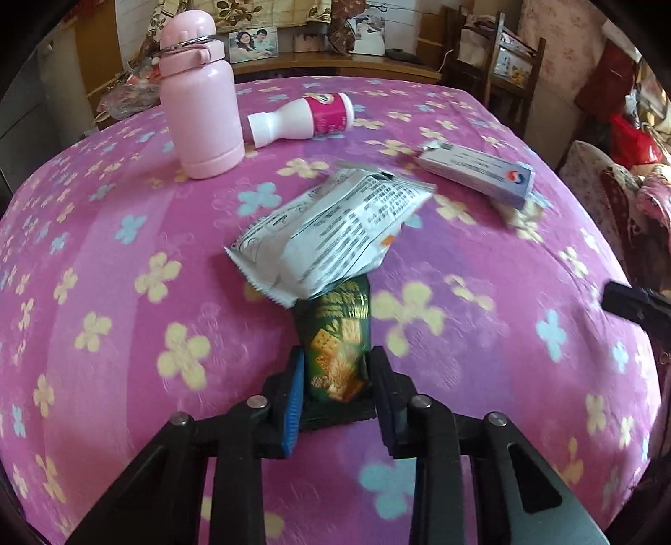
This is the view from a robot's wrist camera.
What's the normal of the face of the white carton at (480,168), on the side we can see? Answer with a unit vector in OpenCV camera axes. [-0.32, -0.44, -0.84]
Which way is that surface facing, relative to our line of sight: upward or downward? Up
